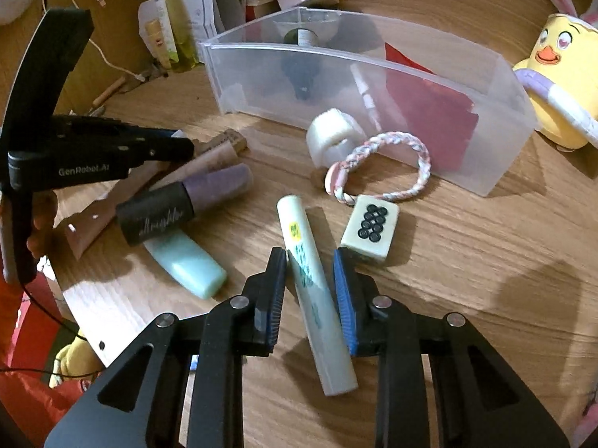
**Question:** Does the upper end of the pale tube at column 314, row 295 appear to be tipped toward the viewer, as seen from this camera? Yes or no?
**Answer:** No

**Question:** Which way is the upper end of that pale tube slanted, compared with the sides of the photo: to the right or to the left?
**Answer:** Left

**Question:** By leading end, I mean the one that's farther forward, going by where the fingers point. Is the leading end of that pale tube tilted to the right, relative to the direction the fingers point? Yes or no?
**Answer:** No

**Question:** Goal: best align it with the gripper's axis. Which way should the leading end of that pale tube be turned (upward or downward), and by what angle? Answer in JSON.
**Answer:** {"turn": "down", "degrees": 34}

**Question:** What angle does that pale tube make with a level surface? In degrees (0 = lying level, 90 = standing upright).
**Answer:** 3°

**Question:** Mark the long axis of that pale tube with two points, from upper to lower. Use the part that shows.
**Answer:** column 289, row 195 and column 341, row 393

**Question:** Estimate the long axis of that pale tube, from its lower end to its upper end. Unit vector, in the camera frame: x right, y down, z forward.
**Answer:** x=-0.20, y=-0.80, z=0.57

